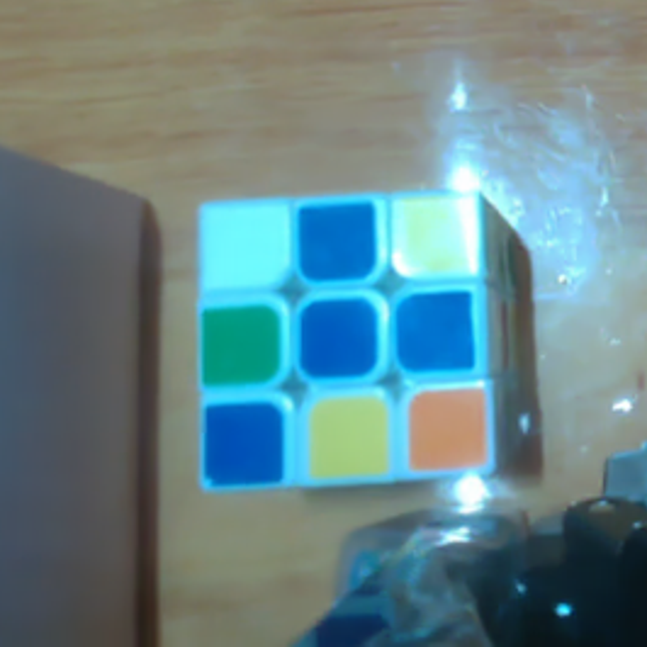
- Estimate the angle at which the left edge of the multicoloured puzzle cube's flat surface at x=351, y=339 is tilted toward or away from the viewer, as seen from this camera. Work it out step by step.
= Normal (right, down, forward): (-0.26, -0.05, -0.96)
Result: 14 degrees away from the viewer
